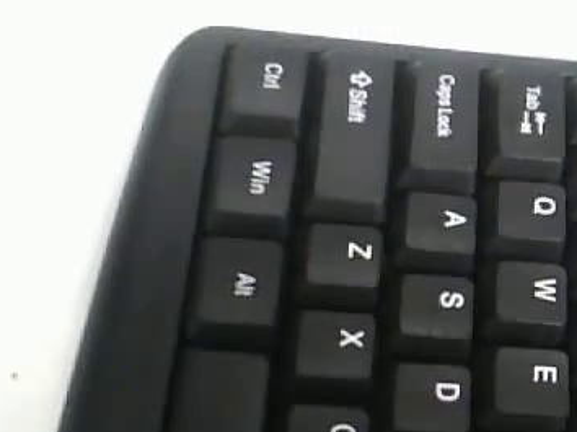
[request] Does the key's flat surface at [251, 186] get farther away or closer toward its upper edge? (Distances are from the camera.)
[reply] Farther away.
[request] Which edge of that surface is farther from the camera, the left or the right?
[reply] Left.
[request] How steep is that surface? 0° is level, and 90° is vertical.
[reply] 5 degrees.
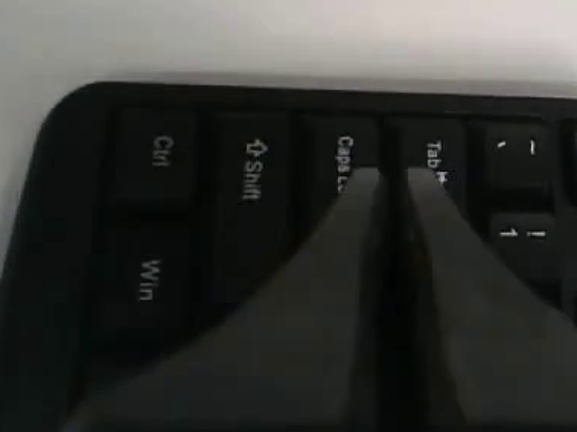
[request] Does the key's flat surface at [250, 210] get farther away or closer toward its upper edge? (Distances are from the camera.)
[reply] Farther away.
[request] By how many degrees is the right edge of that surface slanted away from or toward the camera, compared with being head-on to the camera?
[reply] 0 degrees.
